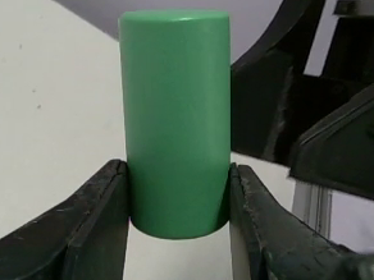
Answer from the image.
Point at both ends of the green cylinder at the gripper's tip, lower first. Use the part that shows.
(180,238) and (173,10)
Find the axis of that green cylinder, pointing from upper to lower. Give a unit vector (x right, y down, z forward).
[0.03, 0.95, 0.30]
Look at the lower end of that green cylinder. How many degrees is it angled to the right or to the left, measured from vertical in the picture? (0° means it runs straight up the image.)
2 degrees to the right
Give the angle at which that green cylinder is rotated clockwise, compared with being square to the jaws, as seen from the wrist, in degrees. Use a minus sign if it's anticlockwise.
-1
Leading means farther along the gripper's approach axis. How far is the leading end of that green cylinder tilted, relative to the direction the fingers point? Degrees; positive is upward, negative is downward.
54
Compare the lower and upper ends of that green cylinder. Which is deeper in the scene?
the lower end
